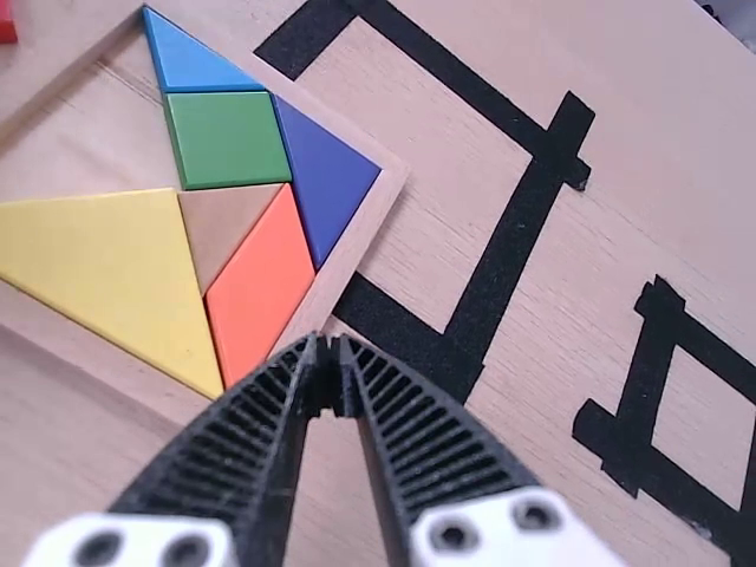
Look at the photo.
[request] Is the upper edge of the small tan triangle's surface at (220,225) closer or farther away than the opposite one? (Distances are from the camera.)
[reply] Farther away.
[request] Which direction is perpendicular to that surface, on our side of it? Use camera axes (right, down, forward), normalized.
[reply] (0.38, -0.32, -0.87)
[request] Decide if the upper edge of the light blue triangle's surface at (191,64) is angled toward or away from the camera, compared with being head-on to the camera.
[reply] Away from the camera.
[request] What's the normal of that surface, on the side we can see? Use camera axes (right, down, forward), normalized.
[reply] (0.33, -0.38, -0.87)
